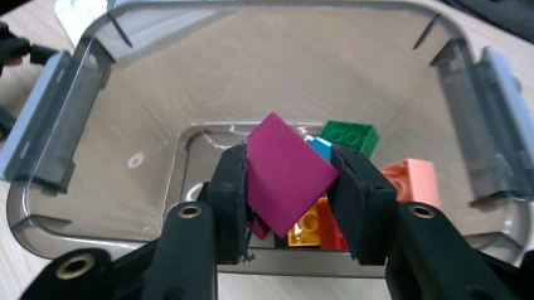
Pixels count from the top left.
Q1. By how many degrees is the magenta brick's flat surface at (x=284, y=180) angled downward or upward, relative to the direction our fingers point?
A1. Upward by 33°

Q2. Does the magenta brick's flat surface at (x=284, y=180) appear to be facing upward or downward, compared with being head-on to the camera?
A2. Upward

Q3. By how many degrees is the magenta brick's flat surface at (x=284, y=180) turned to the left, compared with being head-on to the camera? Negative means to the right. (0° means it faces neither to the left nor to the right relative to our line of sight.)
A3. 2

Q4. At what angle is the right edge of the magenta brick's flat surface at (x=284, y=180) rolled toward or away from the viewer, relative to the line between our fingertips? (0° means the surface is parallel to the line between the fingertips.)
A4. Toward the viewer by 6°

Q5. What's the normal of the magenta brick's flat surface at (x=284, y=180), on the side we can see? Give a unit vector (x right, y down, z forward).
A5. (-0.09, -0.25, -0.96)

